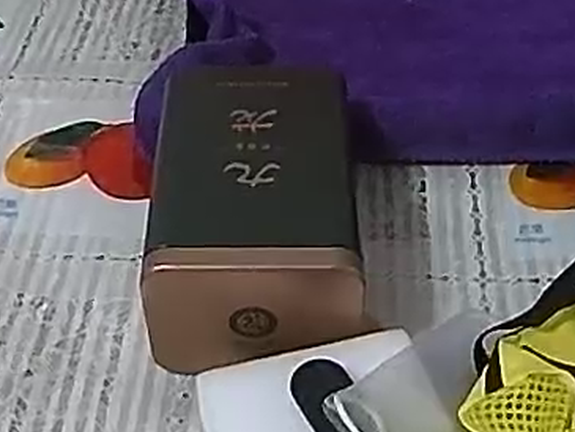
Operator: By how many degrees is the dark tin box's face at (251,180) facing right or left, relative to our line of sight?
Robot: left by 2°
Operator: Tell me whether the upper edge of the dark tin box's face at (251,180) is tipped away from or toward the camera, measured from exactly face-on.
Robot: away from the camera
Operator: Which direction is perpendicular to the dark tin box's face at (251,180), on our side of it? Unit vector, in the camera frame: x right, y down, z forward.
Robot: x=0.00, y=-0.70, z=-0.71
